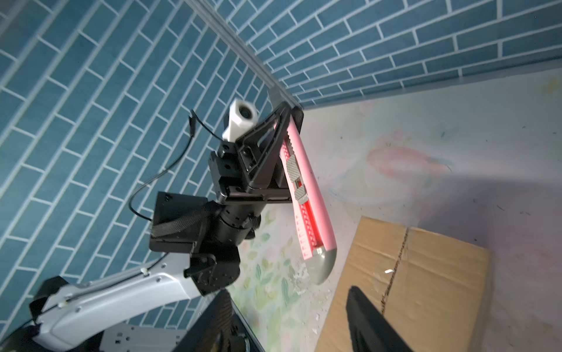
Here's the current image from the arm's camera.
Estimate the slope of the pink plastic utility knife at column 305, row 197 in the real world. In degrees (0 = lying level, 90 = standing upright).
17 degrees
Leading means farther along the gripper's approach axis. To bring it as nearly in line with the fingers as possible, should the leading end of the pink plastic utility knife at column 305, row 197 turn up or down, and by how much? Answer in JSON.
{"turn": "down", "degrees": 40}
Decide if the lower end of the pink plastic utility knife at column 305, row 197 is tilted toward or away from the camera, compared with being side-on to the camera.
toward
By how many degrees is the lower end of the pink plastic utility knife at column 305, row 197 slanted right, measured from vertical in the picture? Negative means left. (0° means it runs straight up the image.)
16
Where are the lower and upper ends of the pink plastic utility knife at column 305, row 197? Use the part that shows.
column 329, row 281 and column 283, row 119
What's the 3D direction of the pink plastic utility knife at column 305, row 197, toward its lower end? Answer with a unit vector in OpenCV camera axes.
x=0.23, y=0.87, z=-0.43
